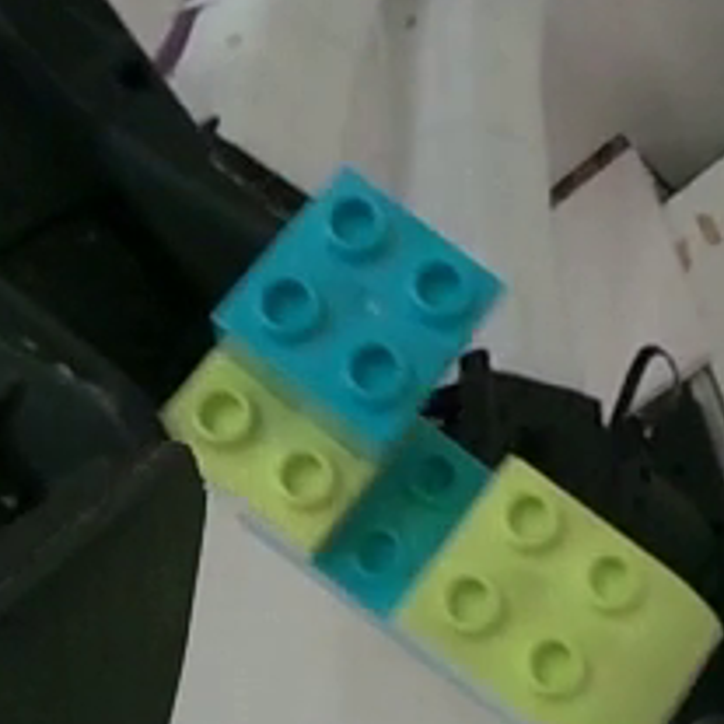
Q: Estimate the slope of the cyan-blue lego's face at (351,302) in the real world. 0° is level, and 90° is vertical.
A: 60 deg
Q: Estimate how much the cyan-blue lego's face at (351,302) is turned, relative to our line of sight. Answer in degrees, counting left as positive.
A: -3
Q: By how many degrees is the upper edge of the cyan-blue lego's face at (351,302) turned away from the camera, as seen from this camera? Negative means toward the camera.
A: 12
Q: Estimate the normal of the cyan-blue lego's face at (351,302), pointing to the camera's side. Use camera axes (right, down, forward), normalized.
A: x=0.05, y=-0.17, z=-0.98
